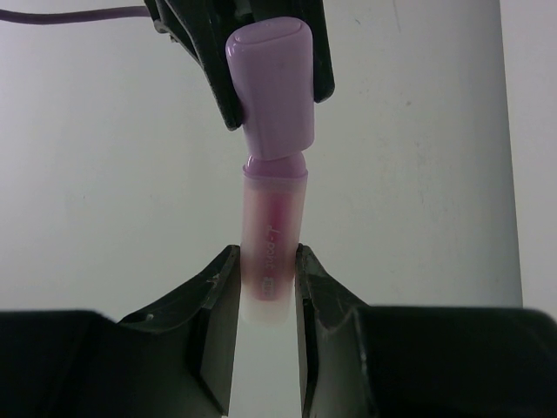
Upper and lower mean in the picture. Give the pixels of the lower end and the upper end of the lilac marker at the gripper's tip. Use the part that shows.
(x=265, y=322) and (x=282, y=17)
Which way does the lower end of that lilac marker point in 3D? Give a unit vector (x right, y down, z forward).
x=-0.06, y=0.85, z=0.52
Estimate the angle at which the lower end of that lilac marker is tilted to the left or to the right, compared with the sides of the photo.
to the left by 3°
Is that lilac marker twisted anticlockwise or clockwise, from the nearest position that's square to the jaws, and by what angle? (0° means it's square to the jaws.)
clockwise by 4°
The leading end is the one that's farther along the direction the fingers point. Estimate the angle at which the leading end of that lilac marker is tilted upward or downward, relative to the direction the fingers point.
upward by 71°
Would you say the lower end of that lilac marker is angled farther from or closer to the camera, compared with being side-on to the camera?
farther from the camera
